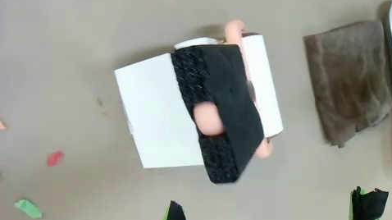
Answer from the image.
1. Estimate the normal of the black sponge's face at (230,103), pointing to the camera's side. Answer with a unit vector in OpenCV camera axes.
x=0.87, y=-0.24, z=-0.43
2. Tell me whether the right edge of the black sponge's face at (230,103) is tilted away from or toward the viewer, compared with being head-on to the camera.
Away from the viewer
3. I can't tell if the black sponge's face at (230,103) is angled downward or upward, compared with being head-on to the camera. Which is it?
Upward
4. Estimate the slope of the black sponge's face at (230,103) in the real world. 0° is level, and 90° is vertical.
46 degrees
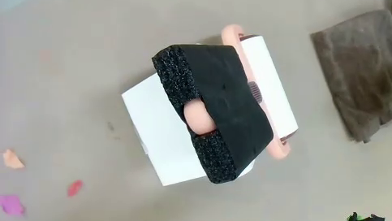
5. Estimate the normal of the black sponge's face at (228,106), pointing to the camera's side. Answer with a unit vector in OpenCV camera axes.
x=0.77, y=-0.39, z=-0.50
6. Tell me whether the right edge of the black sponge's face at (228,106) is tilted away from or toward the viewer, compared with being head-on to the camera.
Away from the viewer
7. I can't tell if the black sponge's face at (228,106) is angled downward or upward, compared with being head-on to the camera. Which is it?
Upward
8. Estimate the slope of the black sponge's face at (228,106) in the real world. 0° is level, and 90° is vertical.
46 degrees
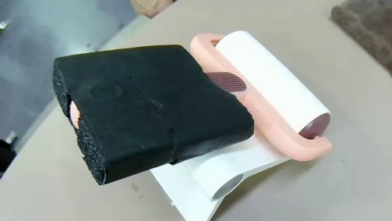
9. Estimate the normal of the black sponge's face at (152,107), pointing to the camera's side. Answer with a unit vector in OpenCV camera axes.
x=0.34, y=-0.71, z=-0.62
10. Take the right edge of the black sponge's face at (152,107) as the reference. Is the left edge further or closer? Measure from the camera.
Closer
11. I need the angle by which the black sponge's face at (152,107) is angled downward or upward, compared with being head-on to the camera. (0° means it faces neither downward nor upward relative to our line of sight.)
48 degrees upward
